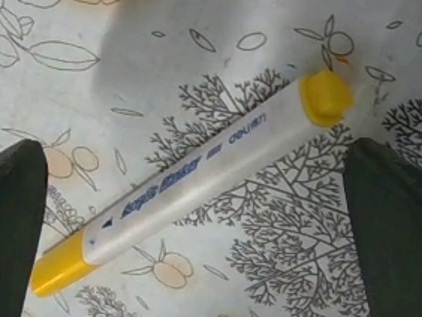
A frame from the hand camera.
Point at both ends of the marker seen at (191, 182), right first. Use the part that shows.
(345, 83) and (29, 286)
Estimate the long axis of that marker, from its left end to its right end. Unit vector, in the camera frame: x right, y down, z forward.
x=0.67, y=-0.44, z=-0.60
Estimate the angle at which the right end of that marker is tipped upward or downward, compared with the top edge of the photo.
up by 33 deg
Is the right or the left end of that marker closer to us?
right
